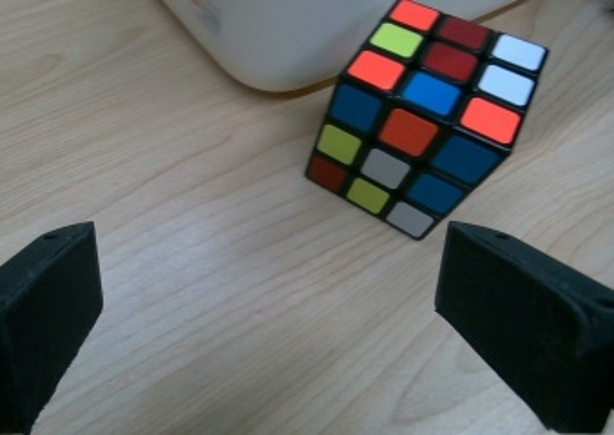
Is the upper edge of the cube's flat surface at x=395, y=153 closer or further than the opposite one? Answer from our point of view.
closer
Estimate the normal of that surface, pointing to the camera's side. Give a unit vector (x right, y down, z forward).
(-0.45, 0.70, -0.56)
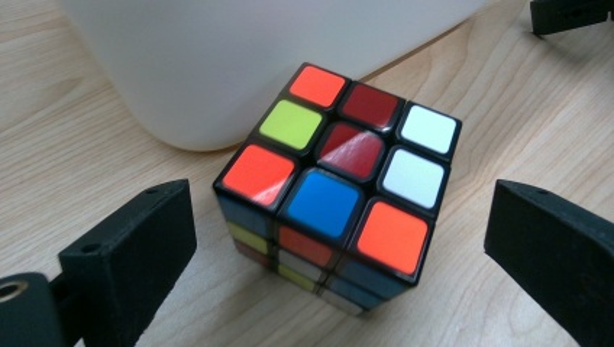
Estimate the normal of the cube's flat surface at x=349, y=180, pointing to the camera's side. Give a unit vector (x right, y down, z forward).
(0.07, -0.50, -0.86)
